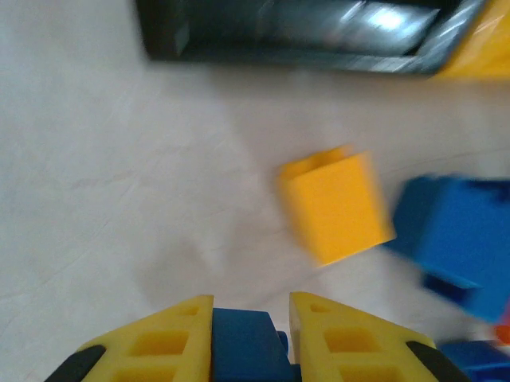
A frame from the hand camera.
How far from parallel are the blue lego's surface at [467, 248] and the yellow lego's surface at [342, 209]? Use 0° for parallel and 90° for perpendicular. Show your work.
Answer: Normal (right, down, forward): (0.13, 0.05, -0.99)
Other normal: (0.11, 0.04, -0.99)
Result: 1 deg
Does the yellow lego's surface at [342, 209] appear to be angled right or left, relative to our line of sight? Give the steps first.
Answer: Normal (right, down, forward): (0.11, 0.04, -0.99)
Result: right
